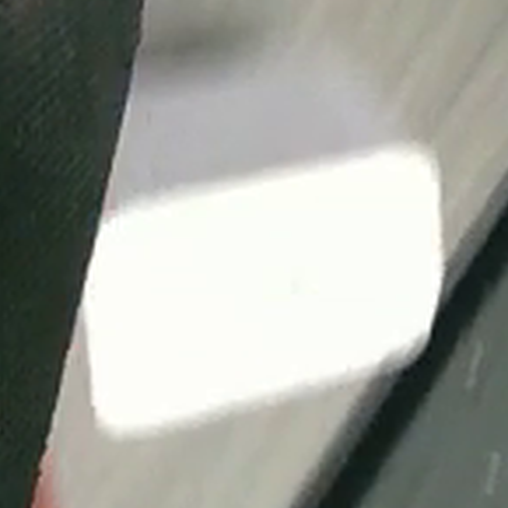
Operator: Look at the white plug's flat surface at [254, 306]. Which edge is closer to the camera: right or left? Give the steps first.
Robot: Normal (right, down, forward): [0.25, 0.44, -0.86]
Result: left
